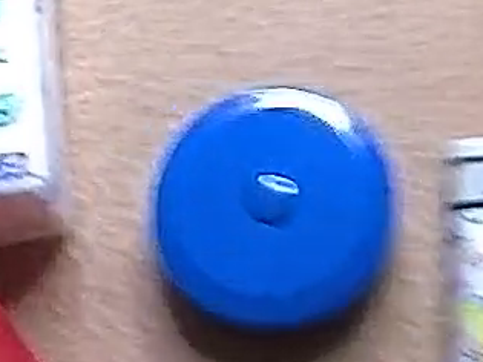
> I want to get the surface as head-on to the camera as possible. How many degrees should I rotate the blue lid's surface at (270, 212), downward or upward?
Turn it 15 degrees downward
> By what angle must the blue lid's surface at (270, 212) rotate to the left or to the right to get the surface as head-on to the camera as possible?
Turn it 6 degrees to the right
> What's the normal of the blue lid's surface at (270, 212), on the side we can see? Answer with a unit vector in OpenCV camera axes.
(-0.13, -0.29, -0.95)
